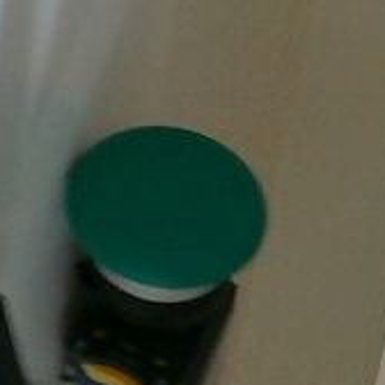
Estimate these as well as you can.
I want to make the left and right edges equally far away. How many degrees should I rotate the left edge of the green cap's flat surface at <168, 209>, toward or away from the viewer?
turn it 7° away from the viewer
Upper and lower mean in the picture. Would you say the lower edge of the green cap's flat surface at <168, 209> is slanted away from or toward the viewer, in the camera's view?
toward the viewer
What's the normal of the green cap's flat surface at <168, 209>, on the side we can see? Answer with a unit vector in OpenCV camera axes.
(0.14, -0.34, -0.93)
